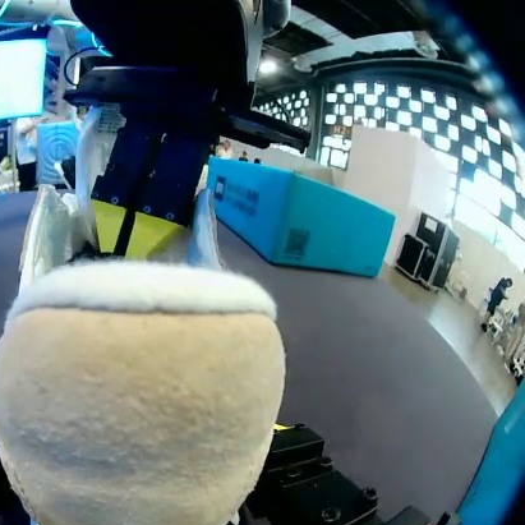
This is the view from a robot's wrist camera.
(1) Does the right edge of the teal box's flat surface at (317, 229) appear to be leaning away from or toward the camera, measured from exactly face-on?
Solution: Away.
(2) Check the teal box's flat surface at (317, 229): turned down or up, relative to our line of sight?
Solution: Down.
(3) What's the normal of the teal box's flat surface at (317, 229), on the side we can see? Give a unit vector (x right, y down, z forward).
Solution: [0.45, 0.42, -0.79]
